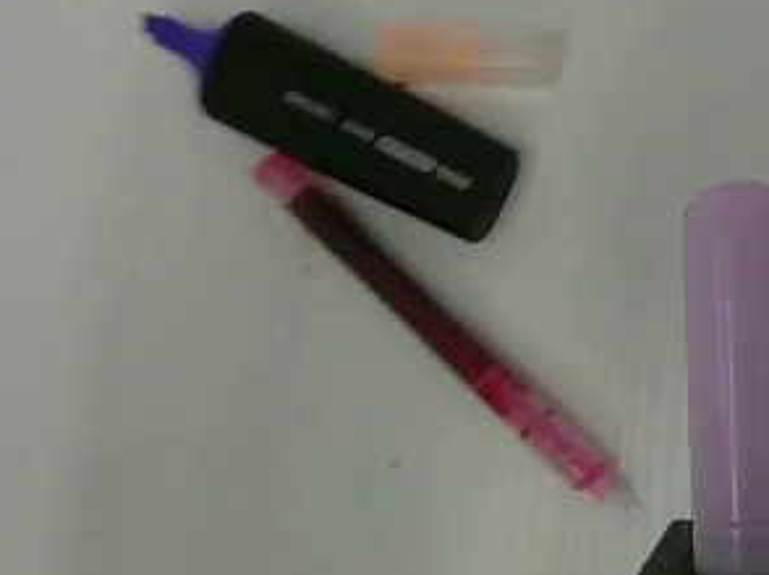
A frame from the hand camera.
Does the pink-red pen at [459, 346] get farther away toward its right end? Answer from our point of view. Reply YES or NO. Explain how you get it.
Ends: right [634, 513]; left [264, 160]
Axis, left to right (right, down, forward): (0.65, 0.65, -0.40)
Result: NO
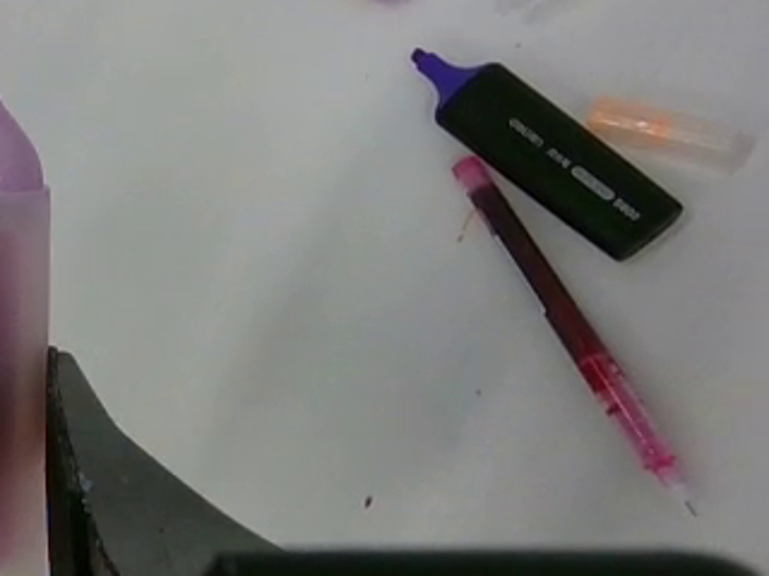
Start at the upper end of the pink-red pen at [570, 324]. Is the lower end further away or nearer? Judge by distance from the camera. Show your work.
Ends: lower [694, 512]; upper [462, 159]
Axis, upper to lower (right, down, forward): (0.42, 0.83, -0.36)
Result: Nearer
